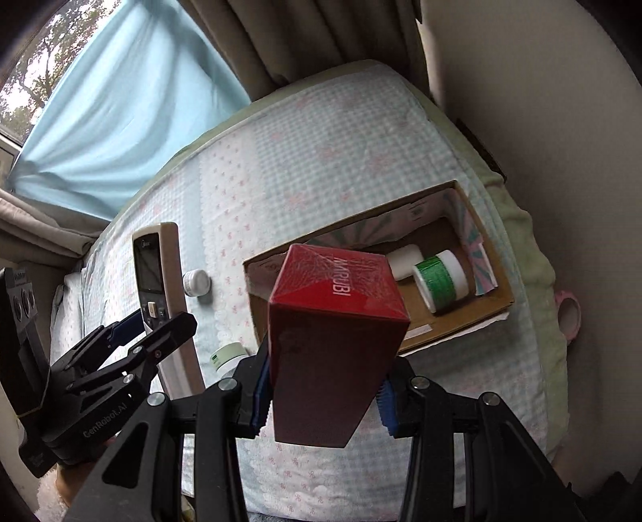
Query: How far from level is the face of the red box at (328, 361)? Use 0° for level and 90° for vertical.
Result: 43 deg
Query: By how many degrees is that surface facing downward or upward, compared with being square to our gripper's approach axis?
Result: 12 deg downward
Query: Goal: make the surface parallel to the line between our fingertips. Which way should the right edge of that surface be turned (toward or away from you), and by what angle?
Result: Turn it 3 deg away from me
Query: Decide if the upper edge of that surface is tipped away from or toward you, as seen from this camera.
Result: Toward me
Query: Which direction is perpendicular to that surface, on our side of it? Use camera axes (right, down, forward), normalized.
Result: (-0.05, 0.42, -0.91)
